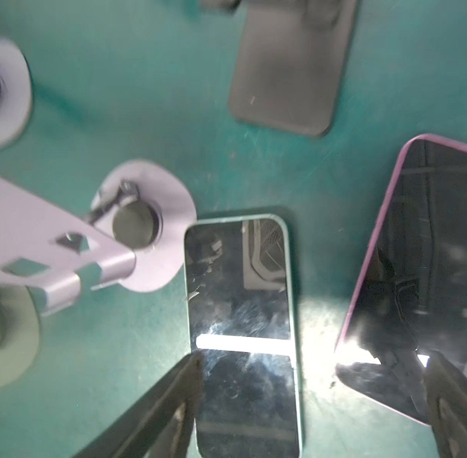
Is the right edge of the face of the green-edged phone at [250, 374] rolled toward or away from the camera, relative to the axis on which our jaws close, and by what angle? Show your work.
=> Normal (right, down, forward): (-0.42, -0.01, -0.91)
Line between the fingertips: (0.96, 0.00, -0.29)
Result: Toward the camera by 8°
